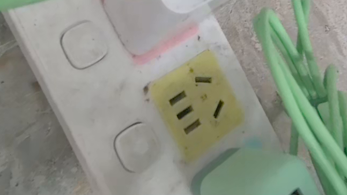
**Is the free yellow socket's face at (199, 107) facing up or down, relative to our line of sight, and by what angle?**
4° up

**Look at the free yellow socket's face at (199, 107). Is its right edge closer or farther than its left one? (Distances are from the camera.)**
farther

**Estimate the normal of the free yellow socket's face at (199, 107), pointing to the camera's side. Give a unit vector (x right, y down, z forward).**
x=0.37, y=-0.09, z=-0.93

